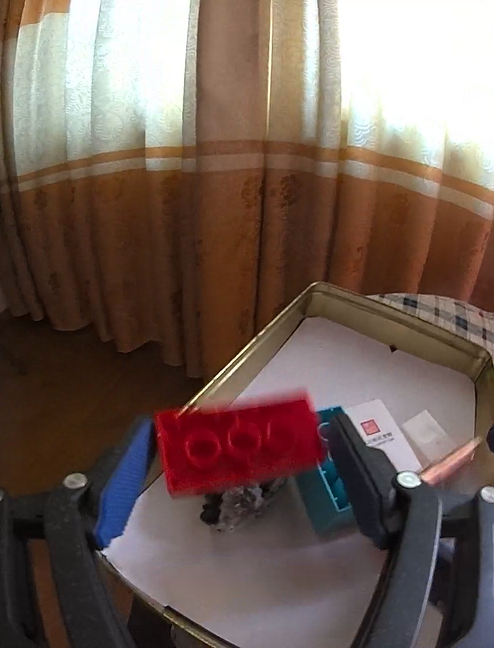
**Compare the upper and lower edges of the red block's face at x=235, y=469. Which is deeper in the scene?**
upper

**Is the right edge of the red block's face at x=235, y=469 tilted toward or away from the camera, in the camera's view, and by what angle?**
away by 2°

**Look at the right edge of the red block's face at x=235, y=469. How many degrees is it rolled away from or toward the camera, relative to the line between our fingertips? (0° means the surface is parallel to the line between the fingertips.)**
away by 2°

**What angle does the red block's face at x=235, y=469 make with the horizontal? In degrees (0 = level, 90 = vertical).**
15°

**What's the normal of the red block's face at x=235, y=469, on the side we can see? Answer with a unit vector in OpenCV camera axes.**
[0.07, -0.65, -0.75]

